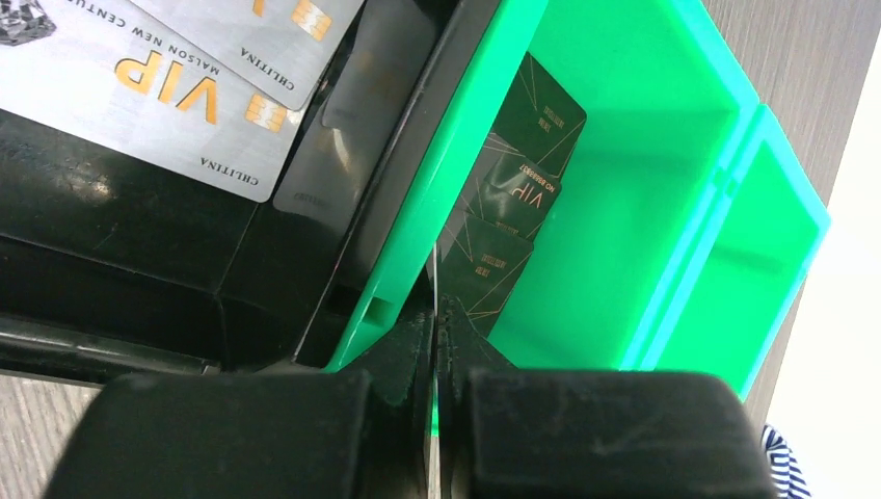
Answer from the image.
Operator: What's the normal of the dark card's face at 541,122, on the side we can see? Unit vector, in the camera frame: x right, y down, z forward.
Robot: [0.52, 0.25, -0.82]
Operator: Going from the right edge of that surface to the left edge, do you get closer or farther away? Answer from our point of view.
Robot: closer
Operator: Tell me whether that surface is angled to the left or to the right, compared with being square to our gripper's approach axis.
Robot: to the right
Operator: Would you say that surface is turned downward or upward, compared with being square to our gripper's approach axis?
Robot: upward
